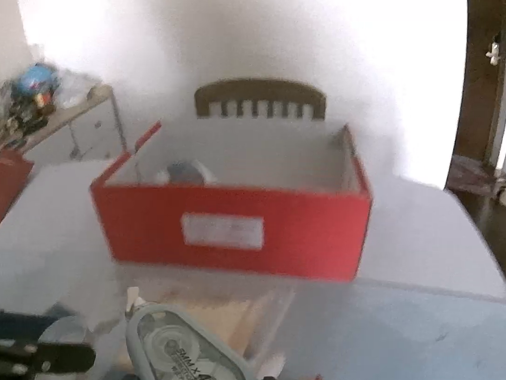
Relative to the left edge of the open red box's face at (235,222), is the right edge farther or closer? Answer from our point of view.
Closer.

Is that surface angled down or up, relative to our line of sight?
Down.

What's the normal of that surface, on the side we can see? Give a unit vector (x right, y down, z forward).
(-0.14, 0.53, -0.83)

